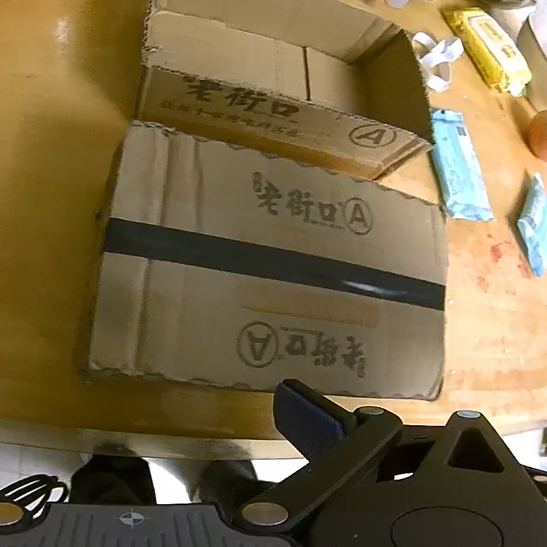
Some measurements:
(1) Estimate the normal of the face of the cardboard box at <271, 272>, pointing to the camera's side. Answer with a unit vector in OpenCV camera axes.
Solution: [0.46, -0.15, -0.88]
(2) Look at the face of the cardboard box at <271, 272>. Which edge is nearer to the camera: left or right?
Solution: left
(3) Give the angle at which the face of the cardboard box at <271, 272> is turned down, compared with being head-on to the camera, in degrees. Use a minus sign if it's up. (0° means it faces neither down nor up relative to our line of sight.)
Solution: -10
